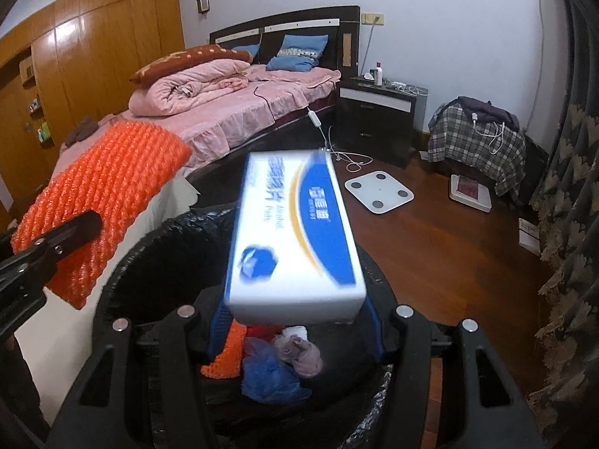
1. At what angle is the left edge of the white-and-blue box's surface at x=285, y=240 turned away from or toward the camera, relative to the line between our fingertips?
1° away
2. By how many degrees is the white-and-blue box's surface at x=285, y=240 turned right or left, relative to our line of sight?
4° left
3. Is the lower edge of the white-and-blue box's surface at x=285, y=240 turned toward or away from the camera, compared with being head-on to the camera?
Toward
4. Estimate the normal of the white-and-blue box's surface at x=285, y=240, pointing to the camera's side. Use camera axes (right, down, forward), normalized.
[-0.01, -0.62, -0.79]
